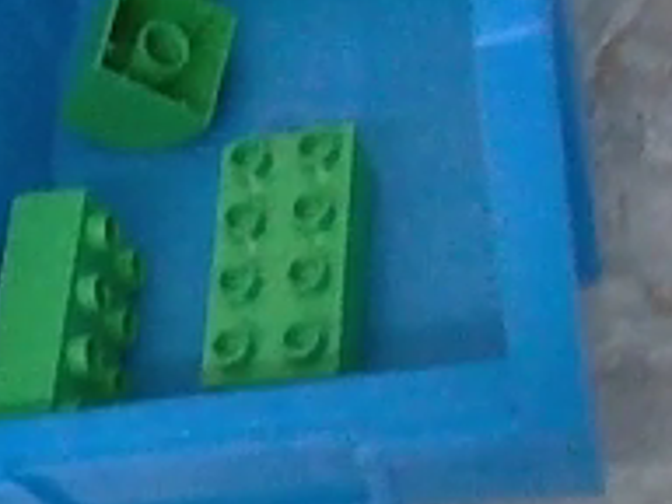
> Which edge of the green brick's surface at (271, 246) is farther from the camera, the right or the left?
The left edge
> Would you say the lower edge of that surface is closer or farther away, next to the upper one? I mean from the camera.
Closer
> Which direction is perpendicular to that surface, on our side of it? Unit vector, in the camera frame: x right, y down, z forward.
x=-0.25, y=-0.52, z=-0.81
